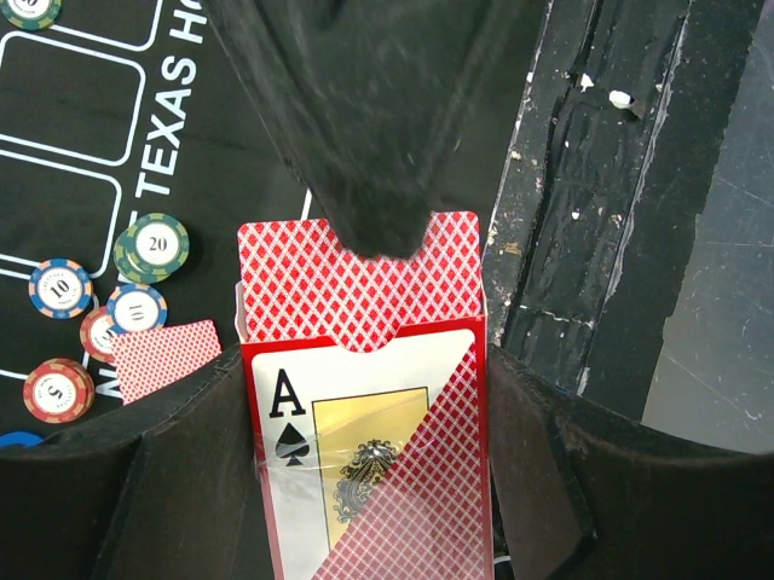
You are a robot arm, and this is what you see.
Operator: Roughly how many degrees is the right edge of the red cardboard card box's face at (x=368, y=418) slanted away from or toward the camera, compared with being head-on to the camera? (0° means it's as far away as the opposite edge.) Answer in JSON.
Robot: {"direction": "away", "degrees": 6}
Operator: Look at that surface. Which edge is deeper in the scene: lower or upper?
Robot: the lower edge
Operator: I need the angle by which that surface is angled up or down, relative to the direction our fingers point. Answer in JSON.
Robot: {"direction": "up", "degrees": 44}
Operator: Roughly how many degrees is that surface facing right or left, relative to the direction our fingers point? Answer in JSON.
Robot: {"direction": "right", "degrees": 8}
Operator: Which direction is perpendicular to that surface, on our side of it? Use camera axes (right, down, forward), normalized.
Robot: [0.13, 0.10, -0.99]
